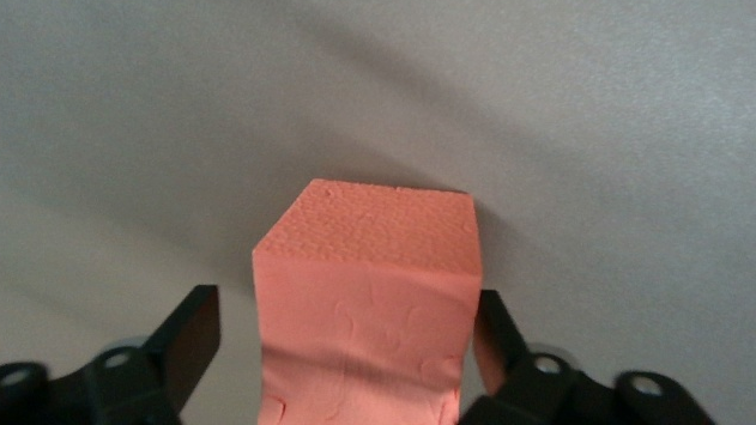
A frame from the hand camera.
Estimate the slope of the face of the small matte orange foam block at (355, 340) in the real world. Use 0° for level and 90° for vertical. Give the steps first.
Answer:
Normal (right, down, forward): [-0.15, 0.38, -0.91]
Up: [-0.16, 0.39, -0.91]
Result: 1 degree.
